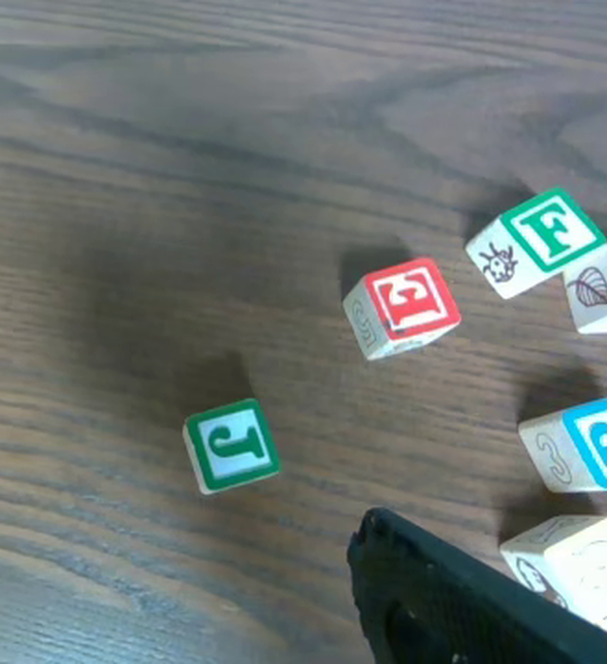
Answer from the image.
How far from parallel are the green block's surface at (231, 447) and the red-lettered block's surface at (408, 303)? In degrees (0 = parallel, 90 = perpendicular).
1°
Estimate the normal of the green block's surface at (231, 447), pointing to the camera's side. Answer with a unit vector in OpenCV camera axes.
[0.22, -0.29, -0.93]
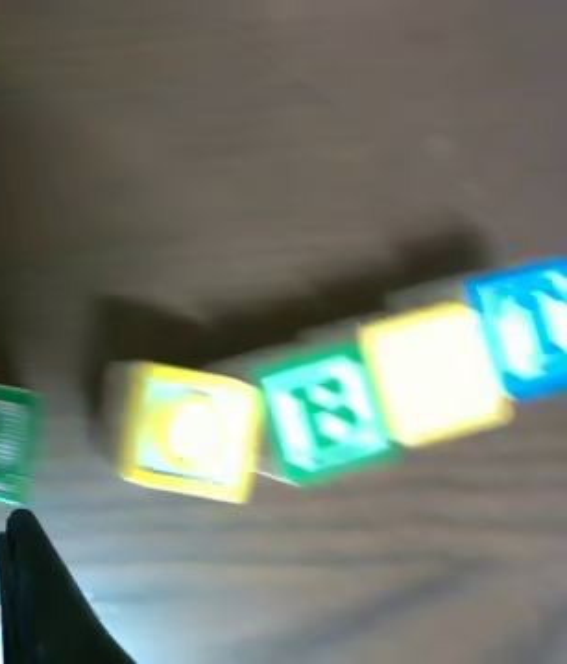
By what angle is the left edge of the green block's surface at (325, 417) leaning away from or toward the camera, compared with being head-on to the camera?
31° toward
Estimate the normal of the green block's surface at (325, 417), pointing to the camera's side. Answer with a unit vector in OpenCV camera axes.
[0.47, -0.08, -0.88]
